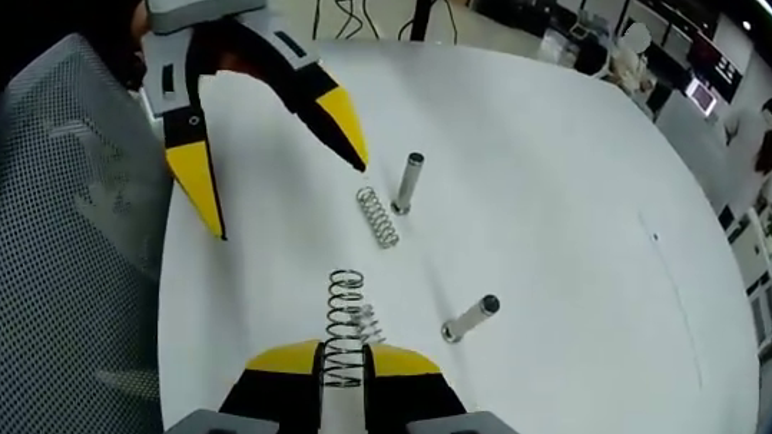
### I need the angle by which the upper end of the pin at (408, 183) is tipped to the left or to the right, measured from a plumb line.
1° left

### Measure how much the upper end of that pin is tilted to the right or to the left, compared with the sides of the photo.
17° right

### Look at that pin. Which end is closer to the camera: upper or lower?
Upper

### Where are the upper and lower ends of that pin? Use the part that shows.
(417, 152) and (398, 214)

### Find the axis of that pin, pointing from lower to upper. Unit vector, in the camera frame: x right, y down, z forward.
[0.16, -0.58, -0.80]

